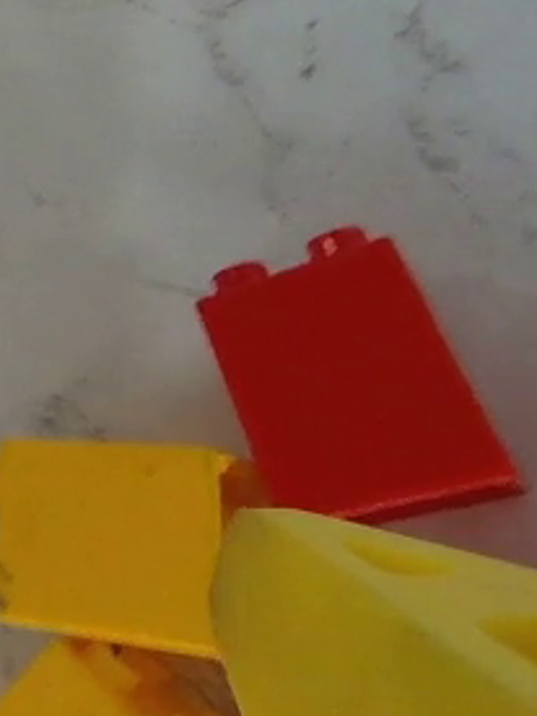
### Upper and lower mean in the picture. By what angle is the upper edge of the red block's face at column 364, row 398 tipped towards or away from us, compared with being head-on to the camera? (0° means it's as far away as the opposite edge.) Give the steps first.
Normal (right, down, forward): [-0.20, -0.16, -0.97]
Result: Away from us by 7°.

